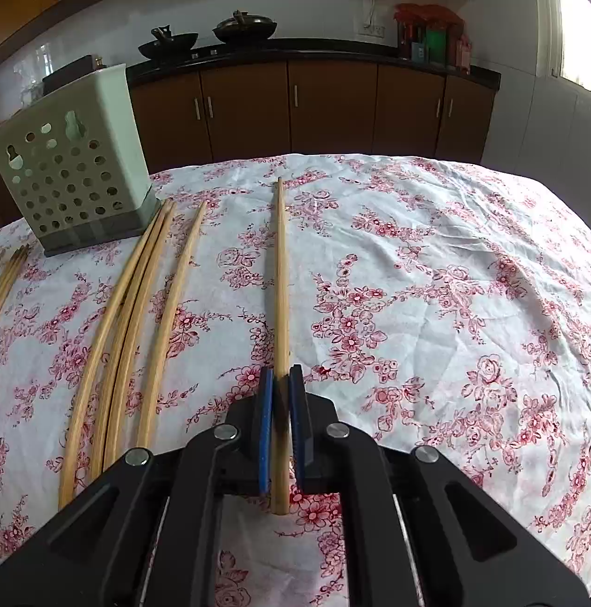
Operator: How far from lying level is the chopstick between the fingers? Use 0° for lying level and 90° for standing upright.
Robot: 0°.
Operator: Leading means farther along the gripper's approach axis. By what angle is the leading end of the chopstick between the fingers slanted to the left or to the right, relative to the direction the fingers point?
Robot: 0°.
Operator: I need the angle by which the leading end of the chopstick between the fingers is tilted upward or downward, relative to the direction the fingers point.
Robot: Up by 34°.
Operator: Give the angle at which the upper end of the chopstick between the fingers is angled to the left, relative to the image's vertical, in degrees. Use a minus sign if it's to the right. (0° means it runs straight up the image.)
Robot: 0
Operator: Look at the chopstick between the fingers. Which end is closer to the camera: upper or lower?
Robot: Lower.
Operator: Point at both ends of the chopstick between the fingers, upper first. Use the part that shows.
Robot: 280,177 and 282,514
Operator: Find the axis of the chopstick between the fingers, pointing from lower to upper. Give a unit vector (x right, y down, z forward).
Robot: x=-0.04, y=-0.75, z=0.66
